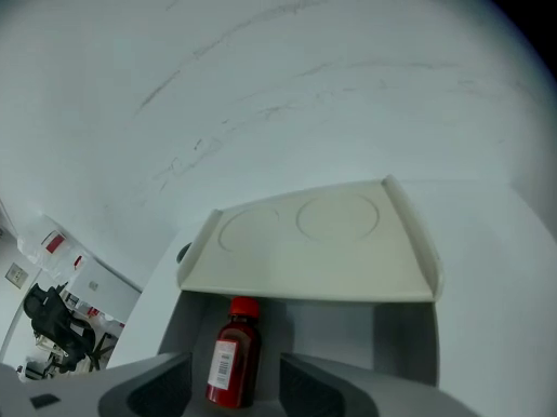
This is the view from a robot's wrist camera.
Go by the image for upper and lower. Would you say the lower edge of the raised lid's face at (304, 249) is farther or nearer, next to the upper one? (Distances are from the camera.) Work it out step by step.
Normal (right, down, forward): x=-0.31, y=-0.78, z=-0.54
Result: nearer
